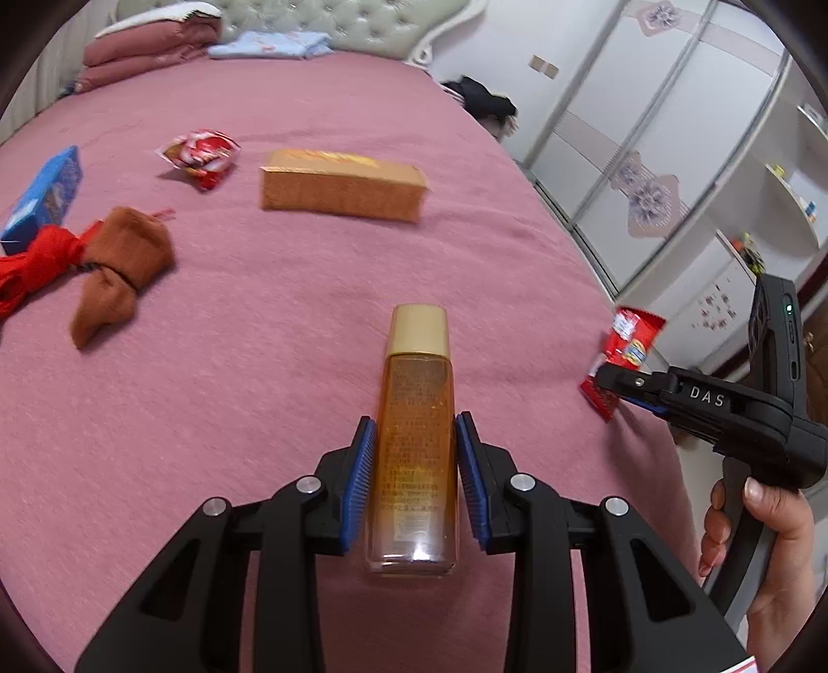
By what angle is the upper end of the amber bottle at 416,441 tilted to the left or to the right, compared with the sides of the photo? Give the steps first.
Ends: upper 421,304; lower 410,576
Result: 2 degrees right
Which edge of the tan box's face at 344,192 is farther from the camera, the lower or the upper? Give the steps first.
Normal (right, down, forward): x=0.24, y=0.78, z=-0.58
Result: Lower
